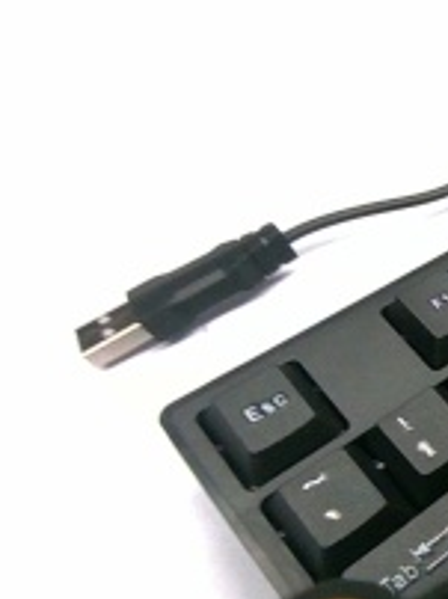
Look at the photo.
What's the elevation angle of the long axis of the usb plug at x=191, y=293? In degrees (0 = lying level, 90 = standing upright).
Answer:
7 deg
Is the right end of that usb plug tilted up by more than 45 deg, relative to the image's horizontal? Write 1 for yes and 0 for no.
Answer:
0
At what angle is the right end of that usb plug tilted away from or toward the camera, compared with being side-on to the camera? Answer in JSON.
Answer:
{"direction": "toward", "degrees": 2}
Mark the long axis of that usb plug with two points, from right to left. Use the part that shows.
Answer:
x=284, y=239 and x=84, y=354
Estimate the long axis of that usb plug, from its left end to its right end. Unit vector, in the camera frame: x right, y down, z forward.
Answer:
x=0.82, y=-0.57, z=-0.01
